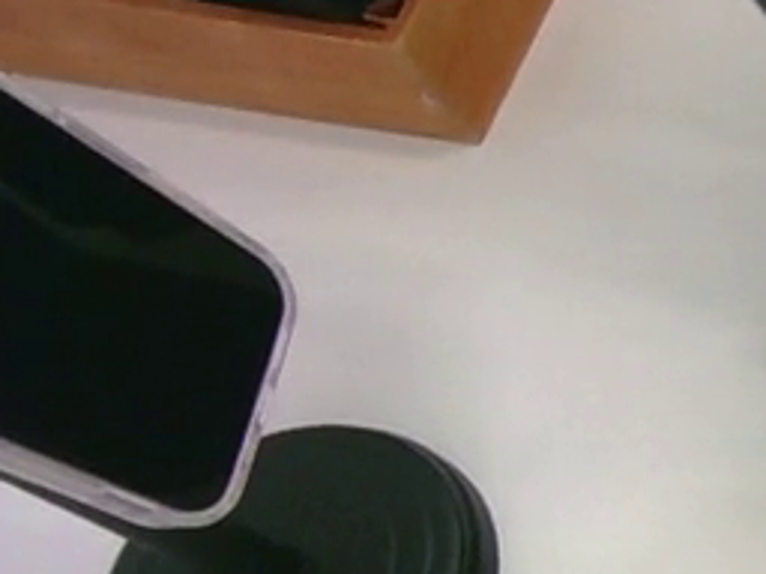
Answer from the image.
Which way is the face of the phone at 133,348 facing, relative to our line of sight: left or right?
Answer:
right
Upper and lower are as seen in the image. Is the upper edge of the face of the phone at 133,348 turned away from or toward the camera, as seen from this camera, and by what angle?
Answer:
away by 7 deg
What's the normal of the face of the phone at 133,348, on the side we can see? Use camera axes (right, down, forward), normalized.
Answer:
(0.74, -0.11, -0.66)
